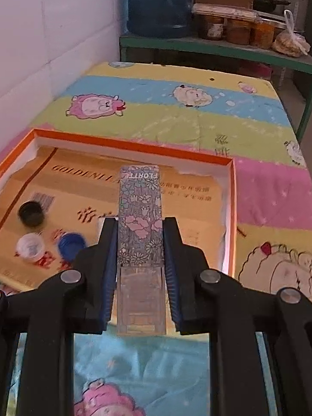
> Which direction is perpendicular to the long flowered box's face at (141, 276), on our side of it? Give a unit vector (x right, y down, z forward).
(0.02, -0.37, -0.93)
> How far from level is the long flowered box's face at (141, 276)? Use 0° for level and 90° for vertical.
18 degrees
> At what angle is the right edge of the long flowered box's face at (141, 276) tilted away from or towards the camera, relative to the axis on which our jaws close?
2 degrees towards
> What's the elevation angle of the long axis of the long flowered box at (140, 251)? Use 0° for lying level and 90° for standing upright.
17 degrees
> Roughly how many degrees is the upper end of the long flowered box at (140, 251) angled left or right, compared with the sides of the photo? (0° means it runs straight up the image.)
1 degree left
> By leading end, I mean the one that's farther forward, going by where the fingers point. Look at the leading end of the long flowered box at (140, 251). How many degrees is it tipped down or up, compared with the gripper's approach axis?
42 degrees up
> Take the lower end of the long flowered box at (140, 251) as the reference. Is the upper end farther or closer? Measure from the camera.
farther
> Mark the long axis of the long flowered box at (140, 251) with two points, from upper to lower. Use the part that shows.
(139, 165) and (141, 336)
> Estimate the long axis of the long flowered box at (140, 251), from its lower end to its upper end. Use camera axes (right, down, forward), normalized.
(-0.04, -0.92, 0.38)
